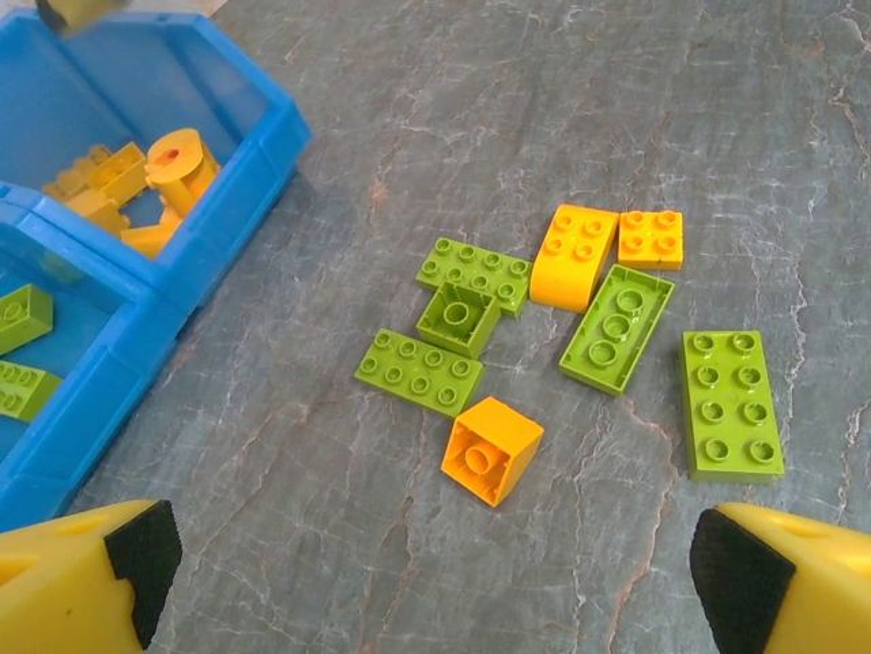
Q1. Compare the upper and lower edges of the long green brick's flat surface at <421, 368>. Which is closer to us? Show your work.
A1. Normal (right, down, forward): (-0.26, -0.46, -0.85)
Result: the lower edge

